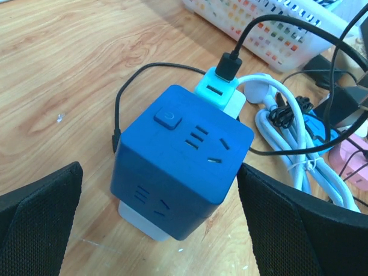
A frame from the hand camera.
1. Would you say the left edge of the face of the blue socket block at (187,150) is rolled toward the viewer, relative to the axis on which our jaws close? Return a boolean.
True
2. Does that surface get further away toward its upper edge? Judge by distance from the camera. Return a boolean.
True
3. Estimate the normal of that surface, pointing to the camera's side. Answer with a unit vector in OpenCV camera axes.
[0.28, -0.55, -0.79]
